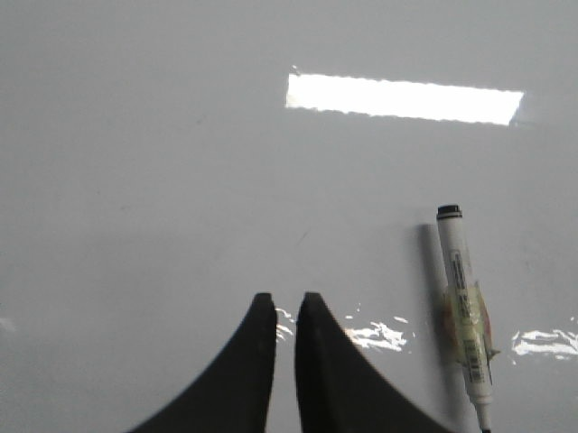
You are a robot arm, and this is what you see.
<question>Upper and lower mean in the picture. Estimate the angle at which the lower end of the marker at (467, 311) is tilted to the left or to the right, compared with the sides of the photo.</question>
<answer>Right by 10 degrees.</answer>
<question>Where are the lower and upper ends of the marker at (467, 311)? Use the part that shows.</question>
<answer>(487, 432) and (449, 205)</answer>
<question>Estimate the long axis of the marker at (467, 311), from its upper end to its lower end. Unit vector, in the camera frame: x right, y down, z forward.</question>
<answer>(0.10, 0.99, -0.13)</answer>
